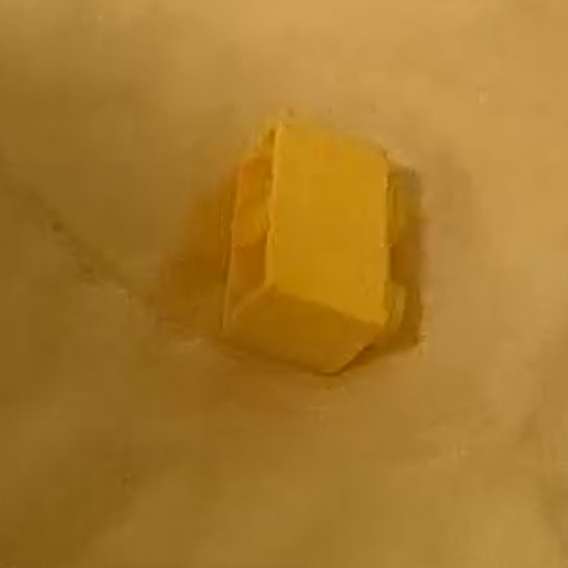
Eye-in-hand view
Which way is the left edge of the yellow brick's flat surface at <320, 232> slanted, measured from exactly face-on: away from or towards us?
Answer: Towards
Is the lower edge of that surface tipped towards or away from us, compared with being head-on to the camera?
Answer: Towards
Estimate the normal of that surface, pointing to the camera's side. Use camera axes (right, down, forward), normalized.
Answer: (0.44, -0.46, -0.77)
